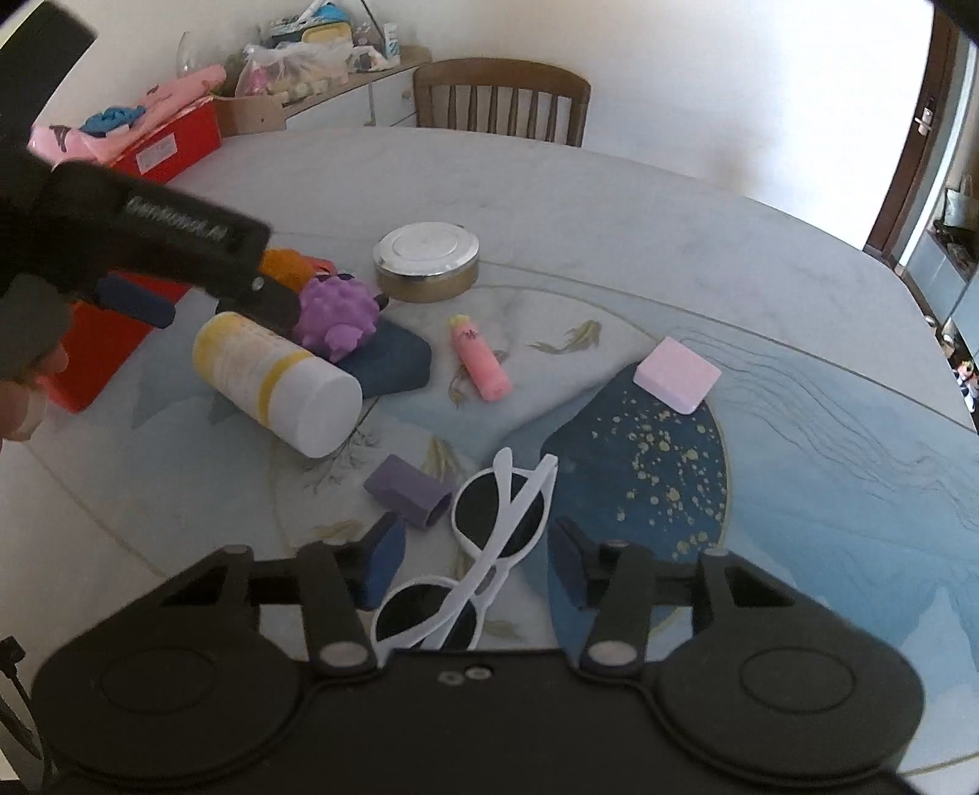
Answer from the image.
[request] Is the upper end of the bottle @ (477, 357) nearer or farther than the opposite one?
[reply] farther
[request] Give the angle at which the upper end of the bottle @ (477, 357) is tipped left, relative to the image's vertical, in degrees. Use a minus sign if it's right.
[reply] 32
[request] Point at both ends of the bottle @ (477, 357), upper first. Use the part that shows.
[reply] (452, 317) and (502, 398)
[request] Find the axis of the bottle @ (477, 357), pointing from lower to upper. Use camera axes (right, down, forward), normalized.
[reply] x=-0.45, y=-0.74, z=0.50
